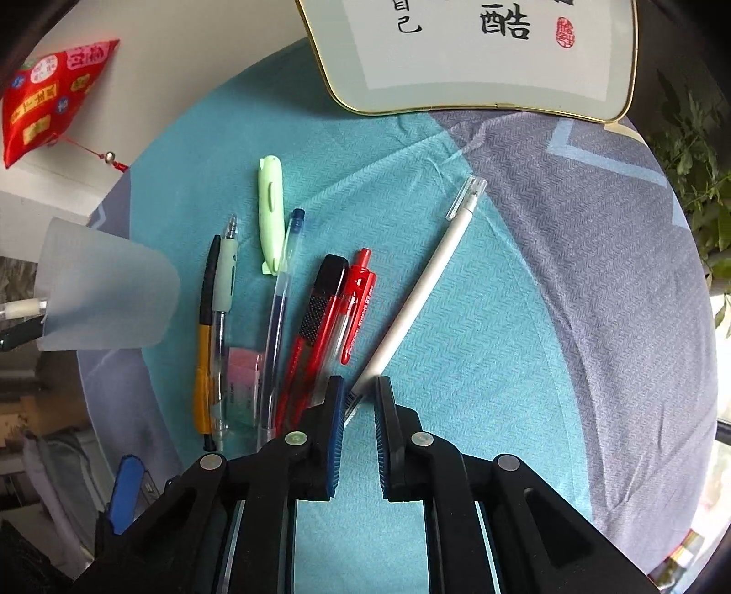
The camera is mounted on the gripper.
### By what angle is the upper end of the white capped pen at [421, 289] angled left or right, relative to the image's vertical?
Right by 30 degrees.

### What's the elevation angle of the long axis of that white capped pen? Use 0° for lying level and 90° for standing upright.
1 degree.

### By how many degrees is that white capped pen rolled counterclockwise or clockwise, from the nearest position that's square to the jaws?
Clockwise by 30 degrees.

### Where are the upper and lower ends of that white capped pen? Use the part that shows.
[481, 178] and [356, 399]

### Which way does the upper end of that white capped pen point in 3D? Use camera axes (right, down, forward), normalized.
[0.50, -0.87, -0.01]

